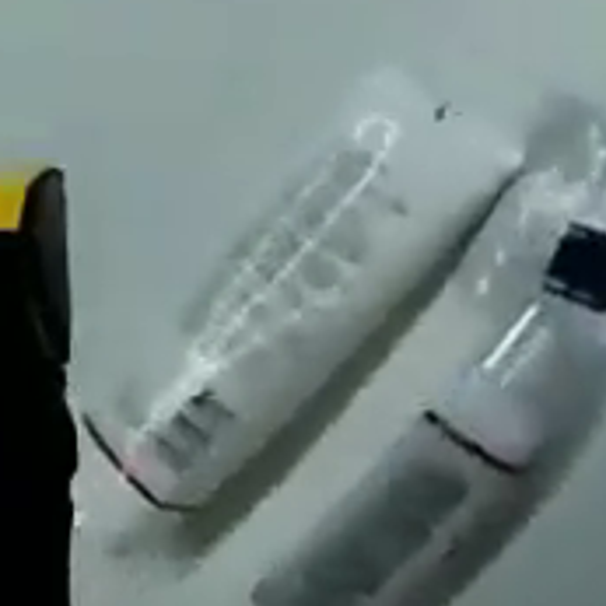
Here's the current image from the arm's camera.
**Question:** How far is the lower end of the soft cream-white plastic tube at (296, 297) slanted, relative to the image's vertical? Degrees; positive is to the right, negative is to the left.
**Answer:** -40

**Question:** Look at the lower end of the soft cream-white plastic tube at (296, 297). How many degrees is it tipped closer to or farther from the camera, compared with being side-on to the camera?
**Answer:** farther from the camera by 2 degrees

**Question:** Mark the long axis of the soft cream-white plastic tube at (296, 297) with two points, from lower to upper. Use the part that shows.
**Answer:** (132, 484) and (455, 96)

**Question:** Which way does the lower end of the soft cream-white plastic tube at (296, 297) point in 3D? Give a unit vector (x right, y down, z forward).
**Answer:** (-0.62, 0.79, 0.03)

